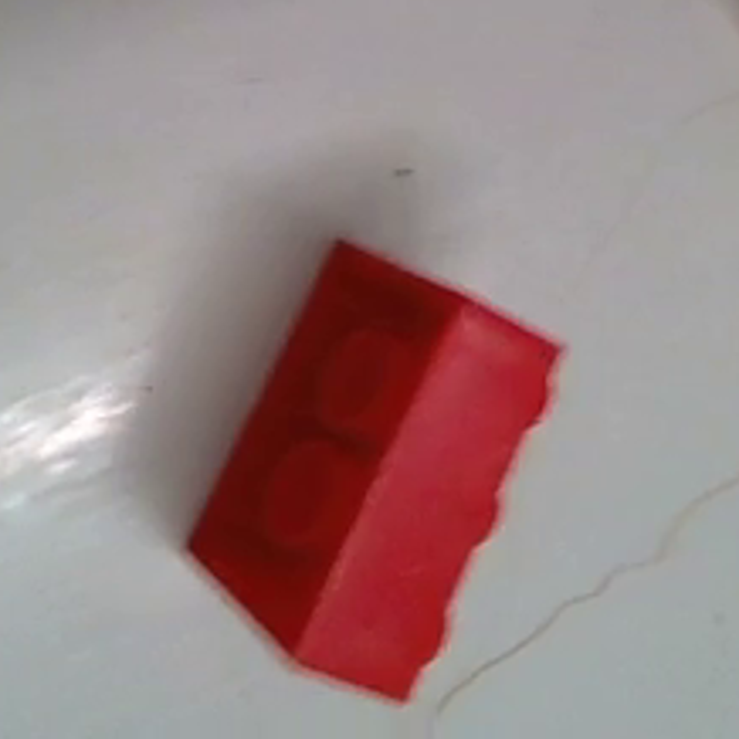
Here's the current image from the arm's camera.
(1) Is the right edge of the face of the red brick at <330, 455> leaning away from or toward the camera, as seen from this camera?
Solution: Toward.
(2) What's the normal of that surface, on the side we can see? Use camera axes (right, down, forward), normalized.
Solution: [-0.72, -0.34, -0.60]
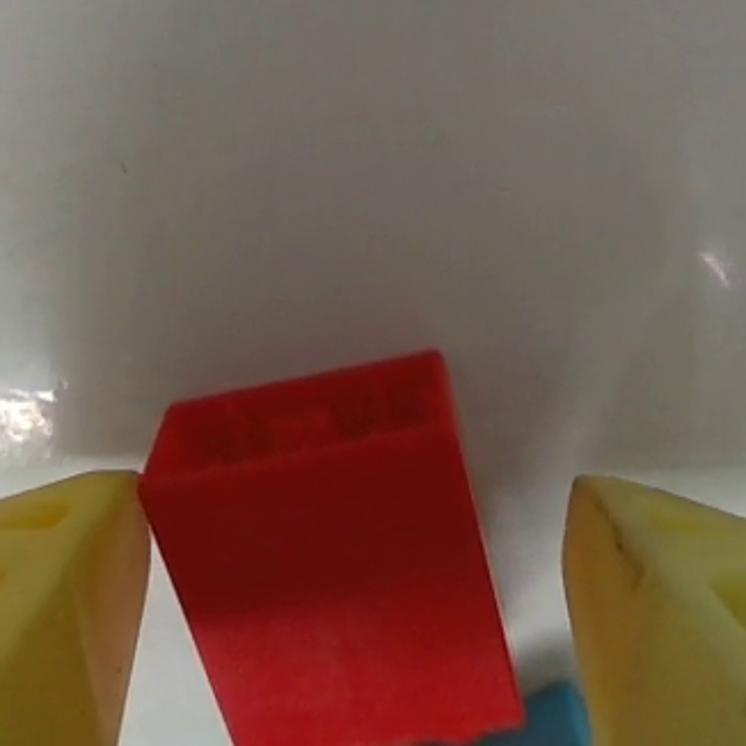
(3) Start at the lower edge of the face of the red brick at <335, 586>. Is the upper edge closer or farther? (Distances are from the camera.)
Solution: Closer.
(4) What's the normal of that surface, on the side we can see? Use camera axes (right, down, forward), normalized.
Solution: [0.00, 0.47, -0.88]
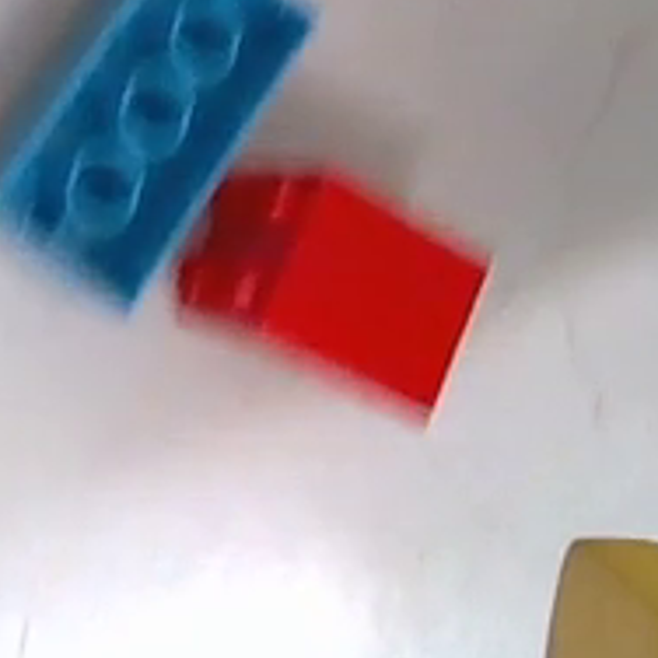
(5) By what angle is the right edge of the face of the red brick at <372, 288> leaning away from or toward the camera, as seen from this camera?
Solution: Away by 33°.
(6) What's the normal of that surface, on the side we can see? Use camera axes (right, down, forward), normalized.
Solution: [0.52, 0.11, -0.85]
